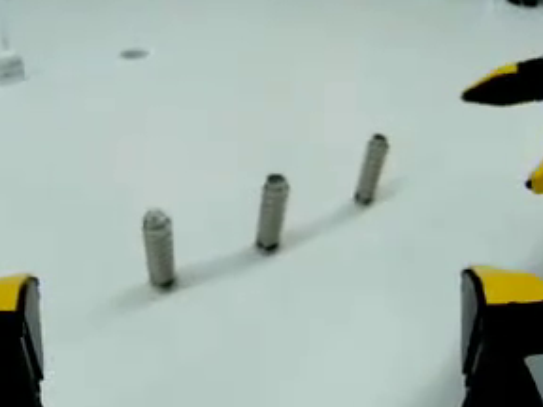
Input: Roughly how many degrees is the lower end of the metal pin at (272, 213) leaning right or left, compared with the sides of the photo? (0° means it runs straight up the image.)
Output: Left by 8 degrees
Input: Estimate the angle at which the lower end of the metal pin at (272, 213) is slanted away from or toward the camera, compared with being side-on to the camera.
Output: Away from the camera by 45 degrees
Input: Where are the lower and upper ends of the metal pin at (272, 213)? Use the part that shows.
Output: (266, 251) and (277, 174)
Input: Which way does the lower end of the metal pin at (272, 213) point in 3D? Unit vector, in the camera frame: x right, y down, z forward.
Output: [-0.10, 0.73, 0.68]
